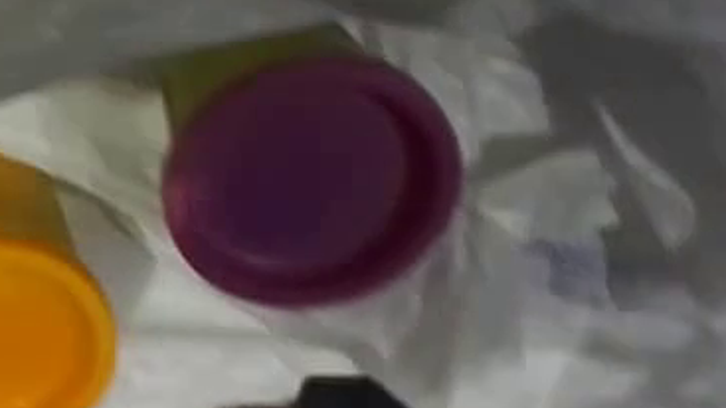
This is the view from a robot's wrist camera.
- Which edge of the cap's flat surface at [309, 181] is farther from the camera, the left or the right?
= Right
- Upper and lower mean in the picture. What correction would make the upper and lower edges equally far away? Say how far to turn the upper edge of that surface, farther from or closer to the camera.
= Turn it 29 degrees farther from the camera
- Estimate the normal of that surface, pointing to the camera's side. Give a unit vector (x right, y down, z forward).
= [0.27, 0.48, -0.83]
